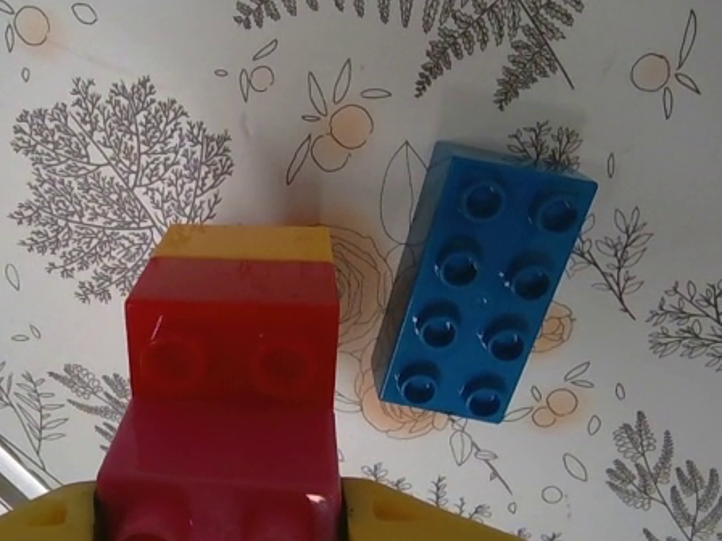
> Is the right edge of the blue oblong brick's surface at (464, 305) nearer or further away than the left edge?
Further away.
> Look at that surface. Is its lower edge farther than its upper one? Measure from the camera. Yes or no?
Yes.
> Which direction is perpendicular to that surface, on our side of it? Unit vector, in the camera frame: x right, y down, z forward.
x=0.07, y=0.36, z=-0.93
